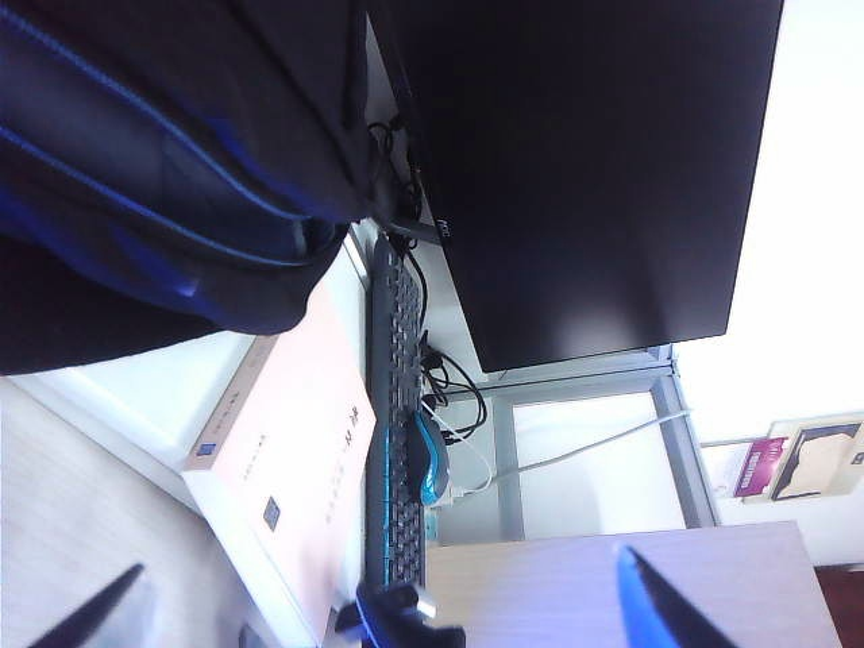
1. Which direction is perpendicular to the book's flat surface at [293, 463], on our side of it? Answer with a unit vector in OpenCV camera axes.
x=0.97, y=-0.13, z=-0.20
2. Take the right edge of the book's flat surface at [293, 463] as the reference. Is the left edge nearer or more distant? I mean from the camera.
nearer
